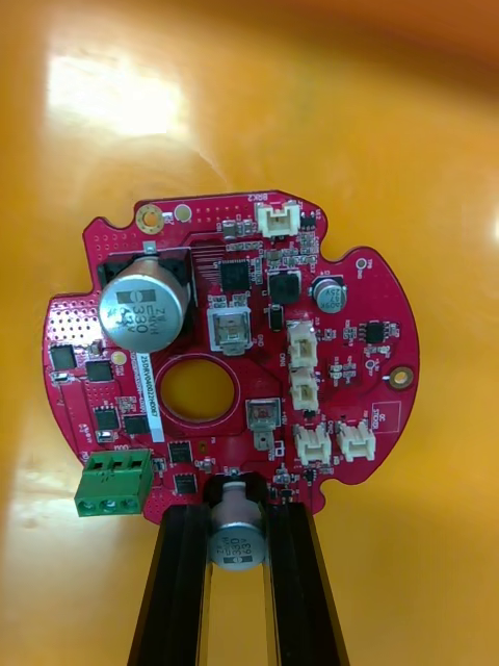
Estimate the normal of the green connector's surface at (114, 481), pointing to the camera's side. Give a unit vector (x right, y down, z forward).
[0.04, -0.91, -0.41]

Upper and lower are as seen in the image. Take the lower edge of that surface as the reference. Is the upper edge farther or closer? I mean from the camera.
Farther.

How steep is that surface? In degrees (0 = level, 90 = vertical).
80°.

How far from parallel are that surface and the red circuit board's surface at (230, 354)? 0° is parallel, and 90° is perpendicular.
83°.

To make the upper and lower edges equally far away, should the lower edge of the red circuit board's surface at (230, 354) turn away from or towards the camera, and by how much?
Turn it 20° towards the camera.

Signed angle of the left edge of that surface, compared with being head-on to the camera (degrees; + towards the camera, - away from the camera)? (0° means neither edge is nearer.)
3

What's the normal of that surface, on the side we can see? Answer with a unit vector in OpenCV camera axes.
[0.09, 0.30, -0.95]

